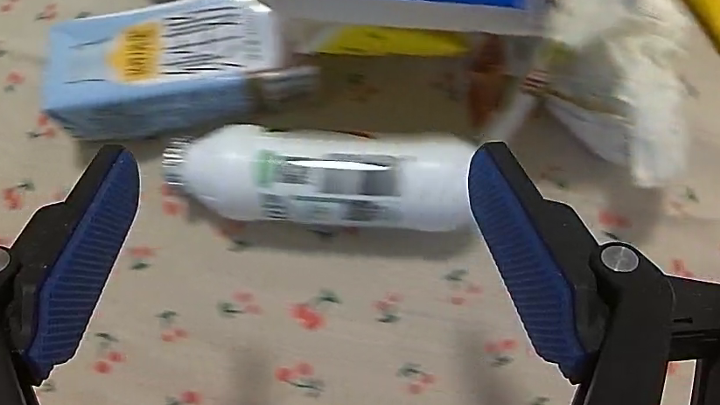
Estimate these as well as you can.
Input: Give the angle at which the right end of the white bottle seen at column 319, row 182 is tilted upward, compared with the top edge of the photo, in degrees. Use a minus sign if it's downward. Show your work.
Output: Ends: right column 477, row 188; left column 161, row 166
Result: -4
